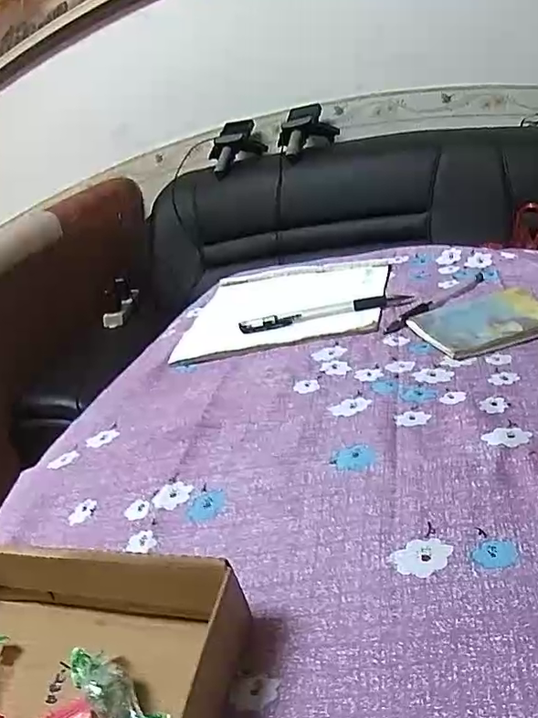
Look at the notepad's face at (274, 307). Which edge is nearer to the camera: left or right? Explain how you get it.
Normal (right, down, forward): (-0.21, -0.87, -0.45)
Result: right
